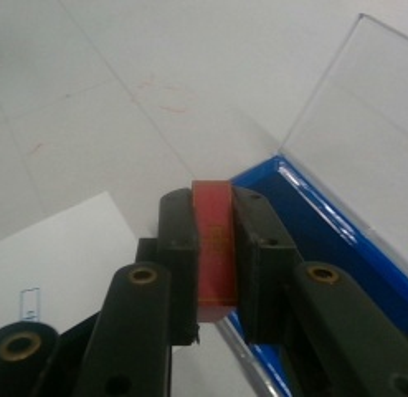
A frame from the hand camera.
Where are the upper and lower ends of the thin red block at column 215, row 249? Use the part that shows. column 211, row 180 and column 220, row 321
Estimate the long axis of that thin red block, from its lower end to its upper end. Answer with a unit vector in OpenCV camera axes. x=-0.04, y=-0.86, z=0.51
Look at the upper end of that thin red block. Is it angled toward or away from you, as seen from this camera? Away from me.
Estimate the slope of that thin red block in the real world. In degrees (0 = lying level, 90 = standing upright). 3 deg.
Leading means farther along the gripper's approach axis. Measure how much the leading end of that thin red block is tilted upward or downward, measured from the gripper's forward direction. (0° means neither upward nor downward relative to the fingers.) 41 deg upward.
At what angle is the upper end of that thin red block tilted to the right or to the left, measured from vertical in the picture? 3 deg to the left.
